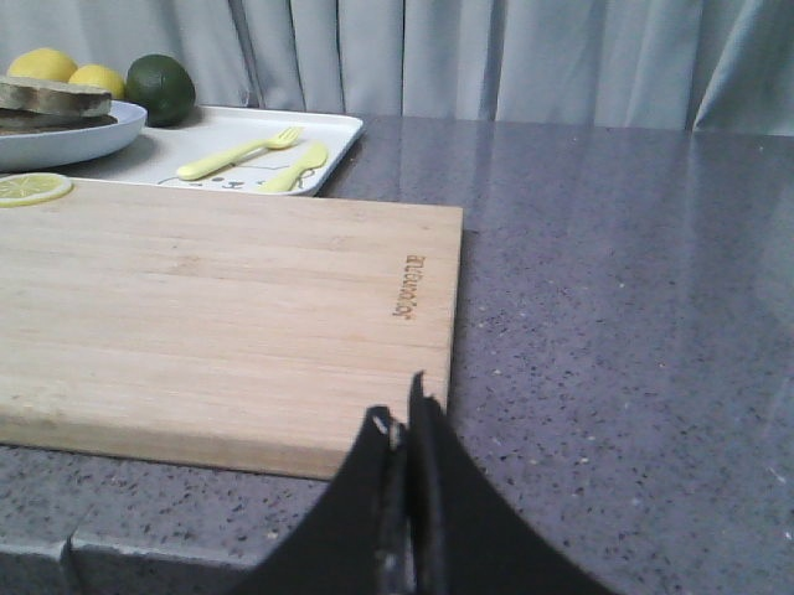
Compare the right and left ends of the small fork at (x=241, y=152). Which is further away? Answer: right
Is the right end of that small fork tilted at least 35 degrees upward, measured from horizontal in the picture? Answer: no
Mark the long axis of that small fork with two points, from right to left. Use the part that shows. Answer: (x=303, y=131) and (x=177, y=174)
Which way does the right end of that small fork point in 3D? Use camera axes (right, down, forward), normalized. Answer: [0.43, -0.41, 0.80]
